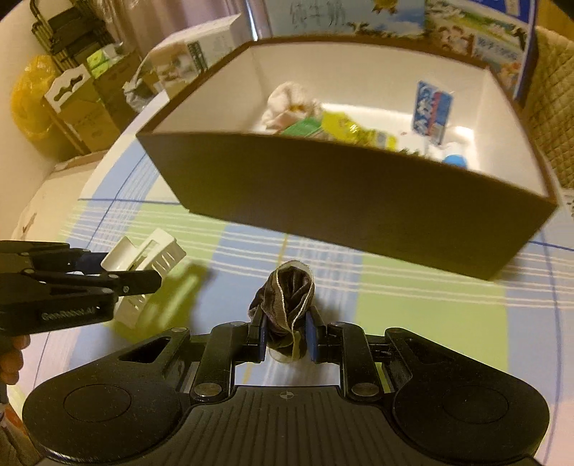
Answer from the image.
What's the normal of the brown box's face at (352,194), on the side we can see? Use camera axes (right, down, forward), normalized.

(-0.35, 0.82, -0.46)

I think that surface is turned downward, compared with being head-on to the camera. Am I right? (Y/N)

Y

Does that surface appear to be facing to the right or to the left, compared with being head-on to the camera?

to the left

